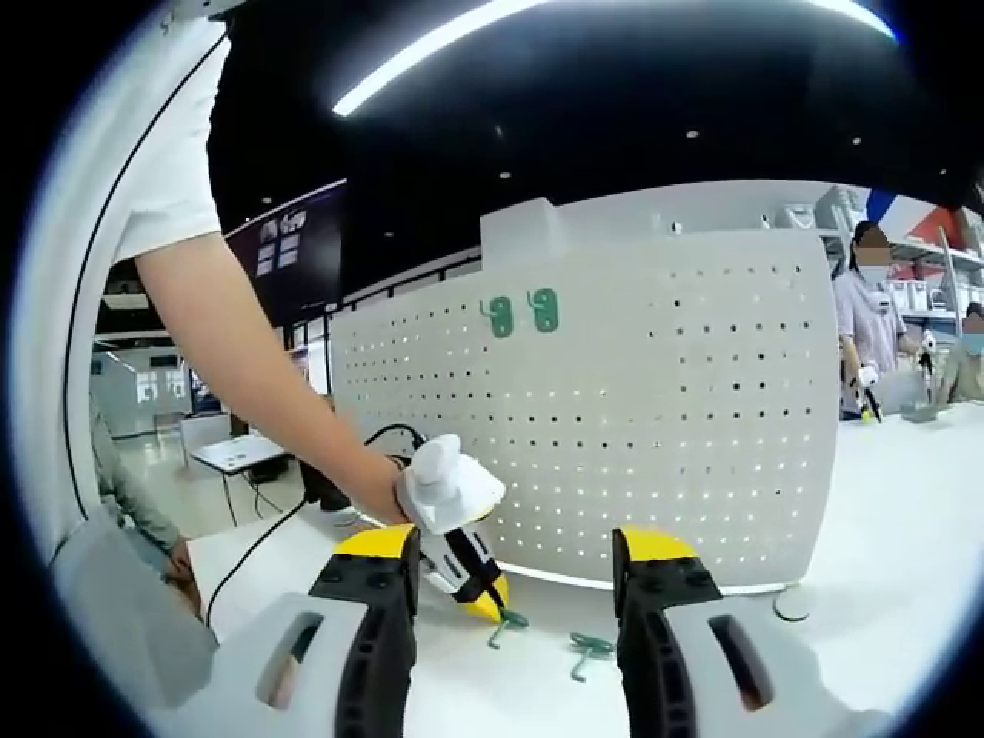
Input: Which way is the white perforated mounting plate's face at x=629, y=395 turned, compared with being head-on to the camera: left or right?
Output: Left.
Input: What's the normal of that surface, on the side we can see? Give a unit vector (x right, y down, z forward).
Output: [-0.53, 0.05, -0.85]
